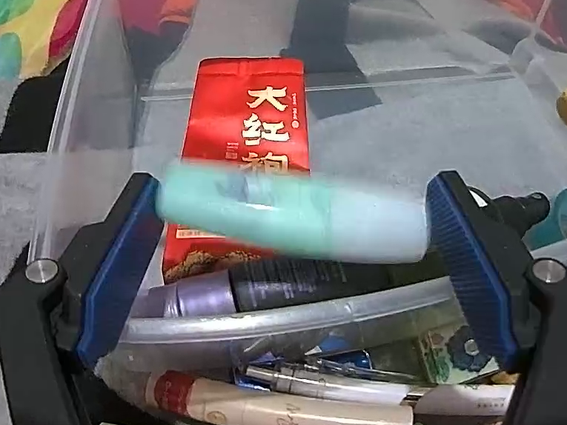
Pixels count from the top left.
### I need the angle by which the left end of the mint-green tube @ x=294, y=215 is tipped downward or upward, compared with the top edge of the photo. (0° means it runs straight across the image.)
up by 10°

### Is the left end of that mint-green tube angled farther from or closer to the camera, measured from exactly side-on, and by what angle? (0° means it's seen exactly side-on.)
closer by 4°

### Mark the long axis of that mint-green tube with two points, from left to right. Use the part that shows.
x=159, y=186 and x=431, y=235

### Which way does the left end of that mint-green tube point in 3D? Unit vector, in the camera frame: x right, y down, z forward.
(-0.98, -0.18, -0.04)

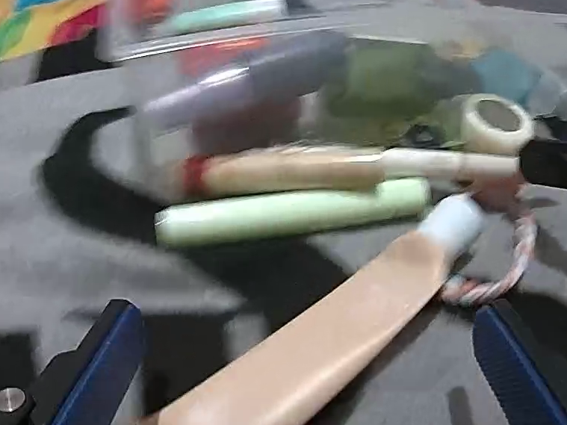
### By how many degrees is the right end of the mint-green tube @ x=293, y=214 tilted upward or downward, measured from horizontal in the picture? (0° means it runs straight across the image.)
up by 7°

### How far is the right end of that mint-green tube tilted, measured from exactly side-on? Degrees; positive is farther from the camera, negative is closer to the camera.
8

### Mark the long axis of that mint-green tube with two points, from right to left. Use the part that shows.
x=430, y=196 and x=155, y=230

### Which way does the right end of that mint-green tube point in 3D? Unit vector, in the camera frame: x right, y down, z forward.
(0.99, -0.12, 0.11)

